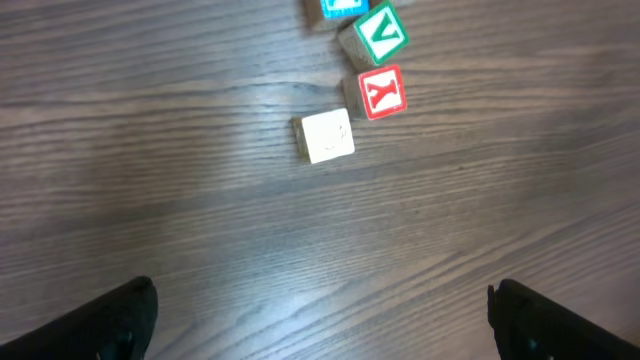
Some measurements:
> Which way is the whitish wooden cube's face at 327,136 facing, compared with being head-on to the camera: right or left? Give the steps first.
Normal (right, down, forward): [0.25, 0.19, -0.95]
Result: right
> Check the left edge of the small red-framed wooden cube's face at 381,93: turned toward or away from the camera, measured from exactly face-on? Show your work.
Normal (right, down, forward): [0.27, 0.16, -0.95]
Result: toward the camera
